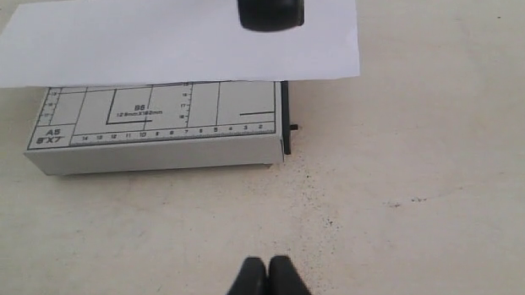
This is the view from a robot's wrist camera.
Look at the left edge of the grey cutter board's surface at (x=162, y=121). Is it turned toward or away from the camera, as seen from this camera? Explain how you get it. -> Normal (right, down, forward): x=-0.15, y=-0.58, z=-0.80
Result: away
